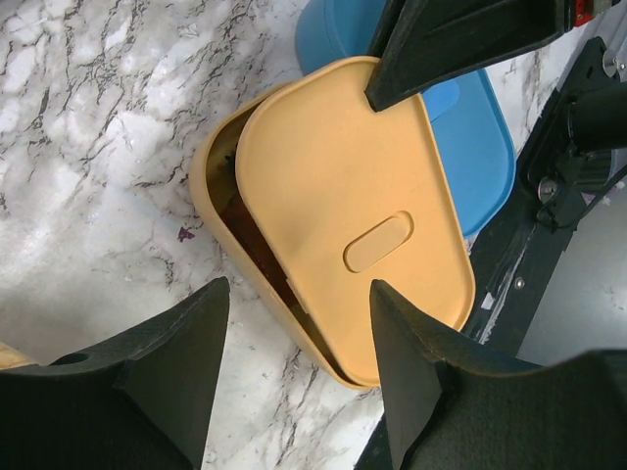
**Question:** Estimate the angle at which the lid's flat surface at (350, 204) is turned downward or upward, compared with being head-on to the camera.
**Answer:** Downward by 16°.

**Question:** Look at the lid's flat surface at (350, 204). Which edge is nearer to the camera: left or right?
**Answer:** The left edge.

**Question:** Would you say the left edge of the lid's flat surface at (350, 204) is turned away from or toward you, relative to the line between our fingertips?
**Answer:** Toward me.

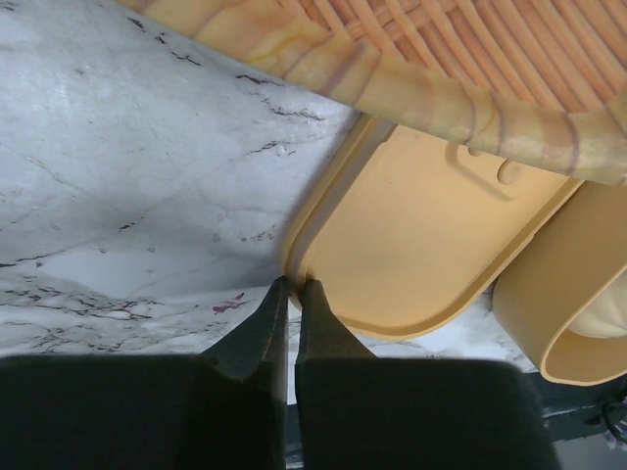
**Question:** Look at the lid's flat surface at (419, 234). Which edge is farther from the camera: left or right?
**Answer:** The right edge.

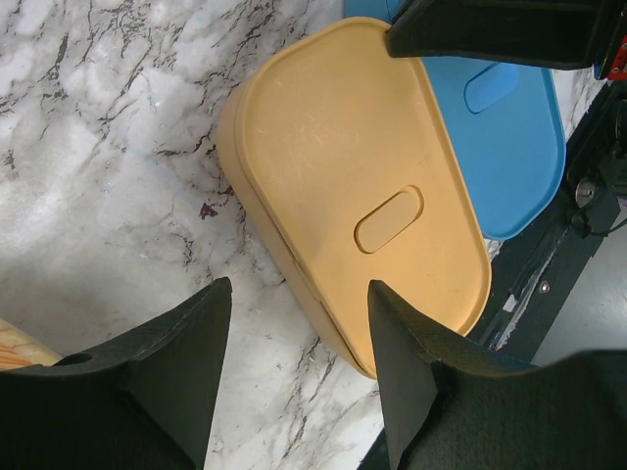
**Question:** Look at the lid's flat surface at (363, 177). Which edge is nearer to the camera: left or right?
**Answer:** The left edge.

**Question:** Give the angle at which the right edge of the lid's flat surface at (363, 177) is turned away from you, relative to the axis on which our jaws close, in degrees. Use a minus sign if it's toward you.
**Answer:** 26

